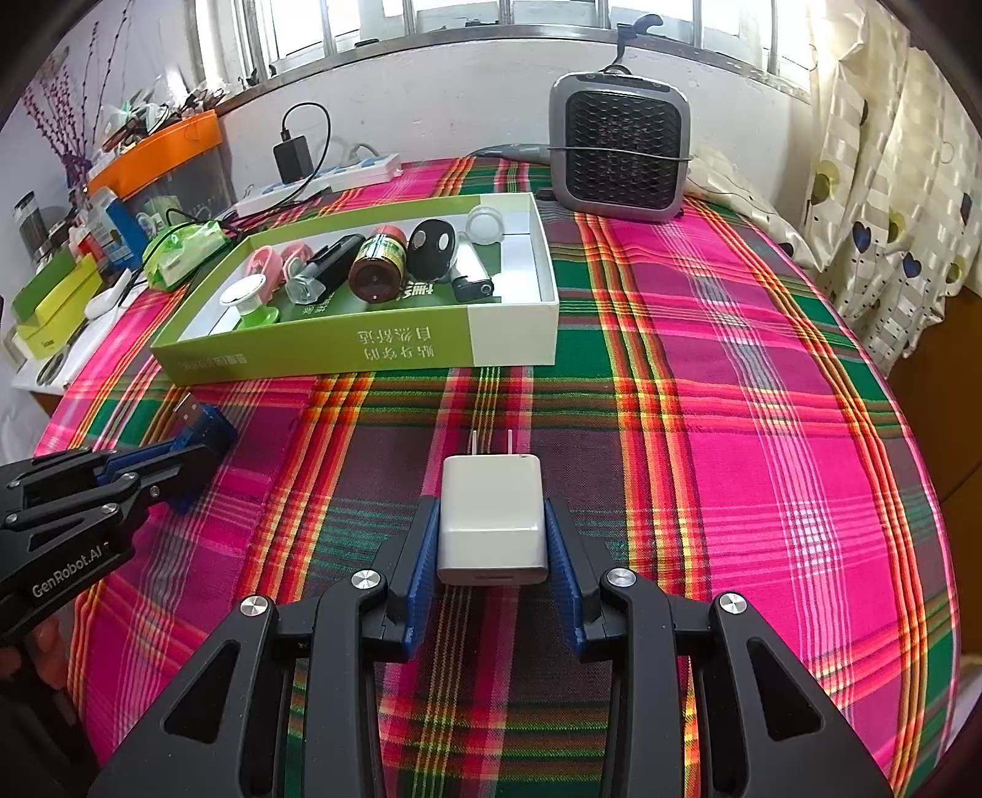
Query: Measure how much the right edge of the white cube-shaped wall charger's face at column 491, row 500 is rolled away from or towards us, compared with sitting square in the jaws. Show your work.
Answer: Normal (right, down, forward): [-0.01, -0.70, -0.71]
Line between the fingertips: [1.00, 0.00, 0.01]
Result: 1 degree towards us
